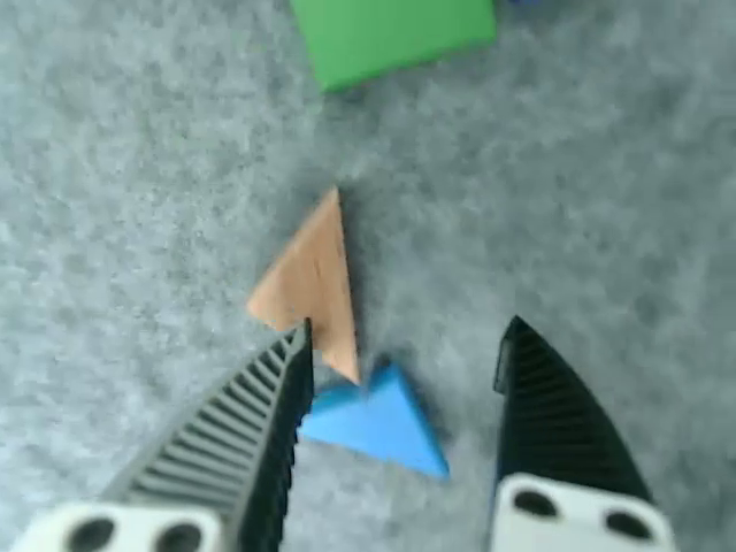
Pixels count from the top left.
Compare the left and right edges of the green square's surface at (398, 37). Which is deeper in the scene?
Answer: the right edge
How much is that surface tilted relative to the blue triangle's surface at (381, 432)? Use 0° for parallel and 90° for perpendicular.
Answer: 7°
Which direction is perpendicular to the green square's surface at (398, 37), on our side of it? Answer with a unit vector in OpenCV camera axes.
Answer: (0.10, 0.50, -0.86)
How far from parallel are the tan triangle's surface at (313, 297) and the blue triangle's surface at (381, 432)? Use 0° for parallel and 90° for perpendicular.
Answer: 2°
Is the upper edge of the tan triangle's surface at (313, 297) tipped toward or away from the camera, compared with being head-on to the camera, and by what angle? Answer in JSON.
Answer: {"direction": "toward", "degrees": 30}
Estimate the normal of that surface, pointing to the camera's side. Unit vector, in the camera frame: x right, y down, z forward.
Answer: (0.01, 0.47, -0.88)
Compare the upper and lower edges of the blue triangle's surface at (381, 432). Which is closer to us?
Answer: the upper edge
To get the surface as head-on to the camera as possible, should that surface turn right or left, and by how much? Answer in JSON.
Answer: {"turn": "left", "degrees": 3}
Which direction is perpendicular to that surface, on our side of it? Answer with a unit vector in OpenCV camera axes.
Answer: (0.01, 0.44, -0.90)
